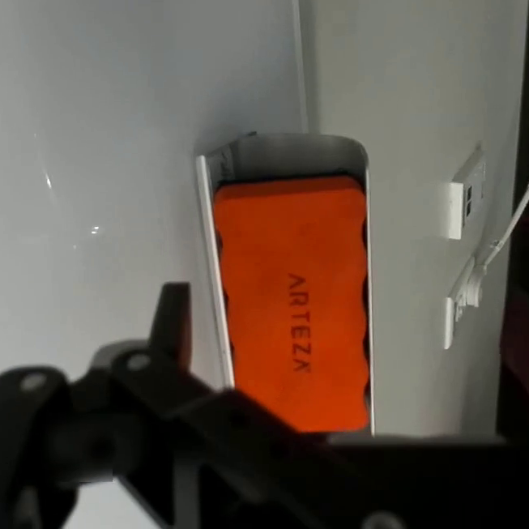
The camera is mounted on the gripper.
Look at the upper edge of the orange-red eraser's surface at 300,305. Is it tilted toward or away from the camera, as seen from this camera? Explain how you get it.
Normal (right, down, forward): (-0.09, 0.40, -0.91)
Result: Toward
